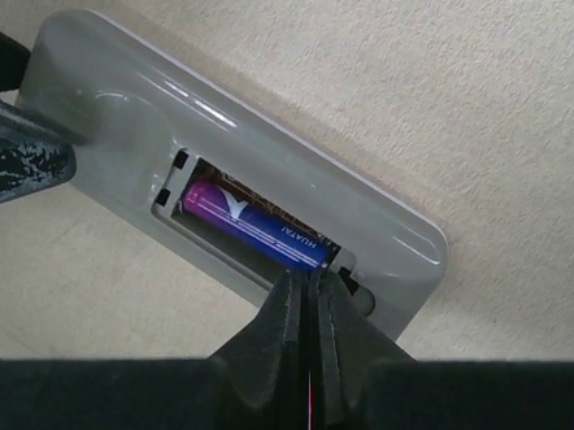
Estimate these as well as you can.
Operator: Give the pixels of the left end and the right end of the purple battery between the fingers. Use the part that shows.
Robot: (186, 191) and (323, 264)
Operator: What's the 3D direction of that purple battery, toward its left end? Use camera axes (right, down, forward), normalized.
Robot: [-0.88, -0.46, 0.10]
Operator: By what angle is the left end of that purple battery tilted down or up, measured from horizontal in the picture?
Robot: up by 28°
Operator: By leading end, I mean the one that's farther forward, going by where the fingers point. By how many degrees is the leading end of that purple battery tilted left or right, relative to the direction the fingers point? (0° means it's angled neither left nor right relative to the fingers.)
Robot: left by 66°
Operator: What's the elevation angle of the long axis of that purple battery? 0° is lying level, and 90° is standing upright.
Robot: 1°
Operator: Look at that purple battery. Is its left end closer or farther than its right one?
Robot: farther
